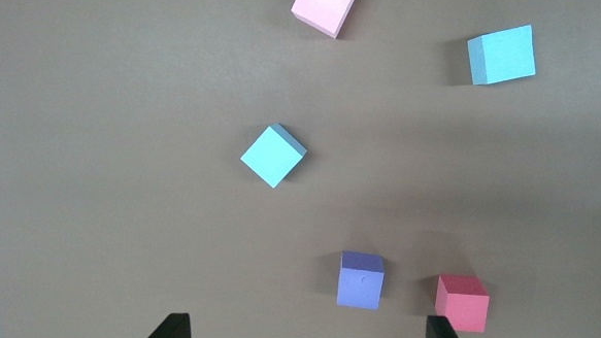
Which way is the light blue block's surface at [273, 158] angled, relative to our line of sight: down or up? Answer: Down.
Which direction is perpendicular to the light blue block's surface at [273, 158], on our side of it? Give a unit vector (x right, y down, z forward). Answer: [-0.11, 0.20, -0.97]
